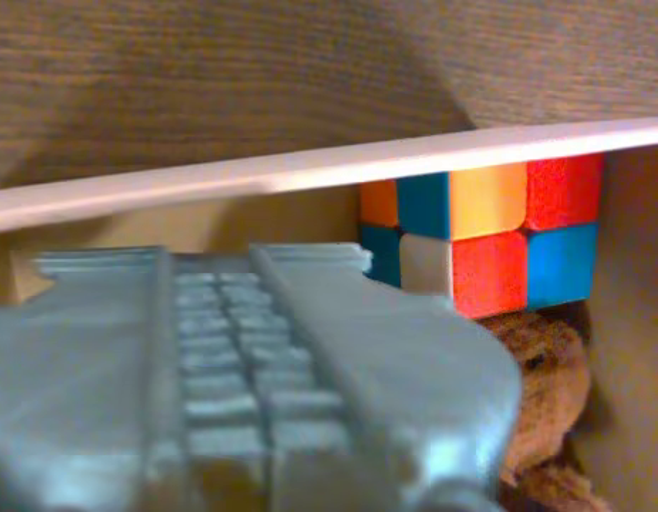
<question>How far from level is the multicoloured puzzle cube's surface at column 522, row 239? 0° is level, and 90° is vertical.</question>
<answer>3 deg</answer>
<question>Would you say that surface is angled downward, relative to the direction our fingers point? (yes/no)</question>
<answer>no</answer>
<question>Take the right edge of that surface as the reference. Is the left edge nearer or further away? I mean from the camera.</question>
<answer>nearer</answer>
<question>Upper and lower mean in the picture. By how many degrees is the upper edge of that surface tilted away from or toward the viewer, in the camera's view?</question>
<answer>15 deg toward the viewer</answer>
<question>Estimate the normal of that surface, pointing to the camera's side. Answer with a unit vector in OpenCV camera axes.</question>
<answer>[0.39, 0.22, -0.89]</answer>
